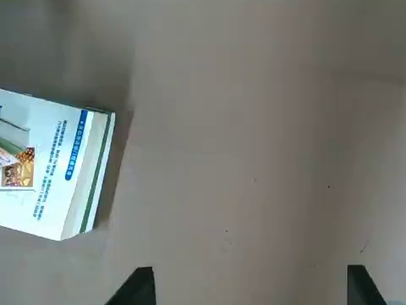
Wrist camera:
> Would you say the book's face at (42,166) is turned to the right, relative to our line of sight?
no
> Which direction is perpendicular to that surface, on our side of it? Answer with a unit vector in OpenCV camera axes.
x=-0.17, y=-0.02, z=-0.98
